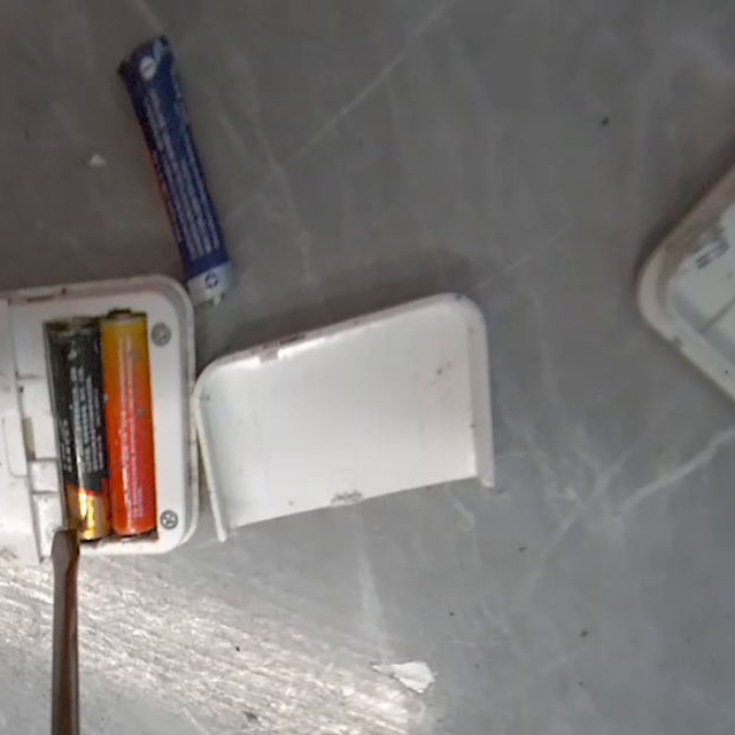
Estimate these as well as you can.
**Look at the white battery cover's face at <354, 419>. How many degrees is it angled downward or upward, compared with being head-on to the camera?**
13 degrees downward.

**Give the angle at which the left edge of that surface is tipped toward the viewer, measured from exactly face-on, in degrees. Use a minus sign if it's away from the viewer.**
5

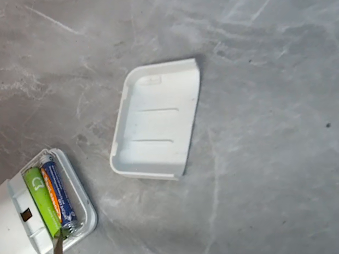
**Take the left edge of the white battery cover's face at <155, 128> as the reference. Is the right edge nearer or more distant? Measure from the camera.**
Nearer.

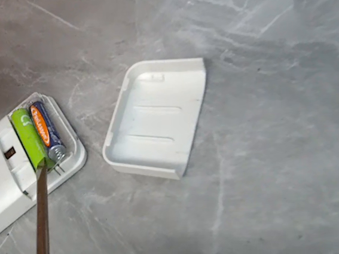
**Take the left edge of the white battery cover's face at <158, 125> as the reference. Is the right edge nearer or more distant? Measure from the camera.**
Nearer.

